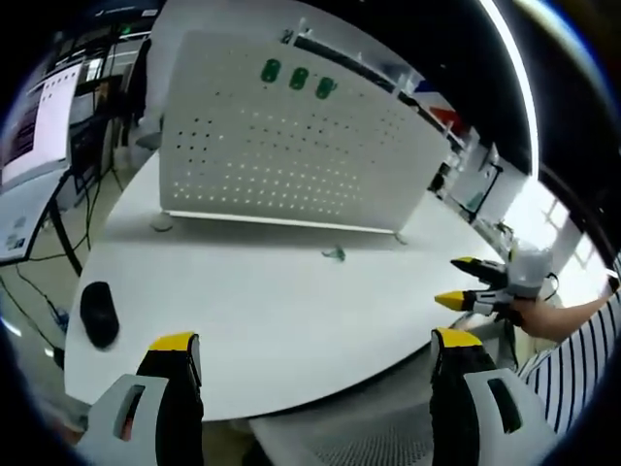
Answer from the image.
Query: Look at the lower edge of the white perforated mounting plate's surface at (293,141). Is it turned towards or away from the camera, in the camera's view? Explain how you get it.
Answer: Normal (right, down, forward): [0.32, 0.64, -0.70]
Result: Away from the camera
